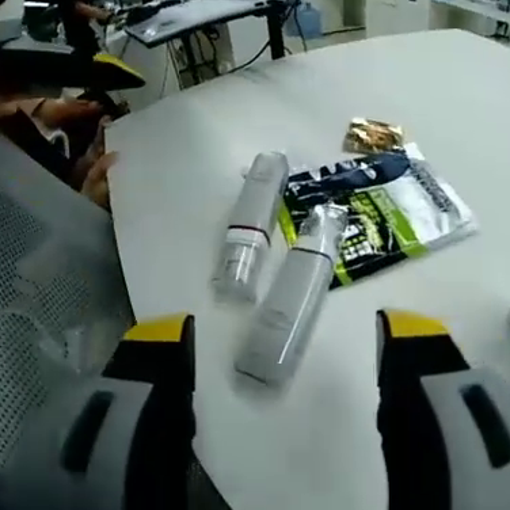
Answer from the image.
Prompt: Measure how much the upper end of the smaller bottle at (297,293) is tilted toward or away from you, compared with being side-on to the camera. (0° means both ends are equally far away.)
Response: 24° away.

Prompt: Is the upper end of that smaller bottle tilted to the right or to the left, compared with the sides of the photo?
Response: Right.

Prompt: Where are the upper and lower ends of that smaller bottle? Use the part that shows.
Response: (331,203) and (259,381)

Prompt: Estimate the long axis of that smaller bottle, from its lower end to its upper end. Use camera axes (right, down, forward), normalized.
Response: x=0.42, y=-0.80, z=0.43

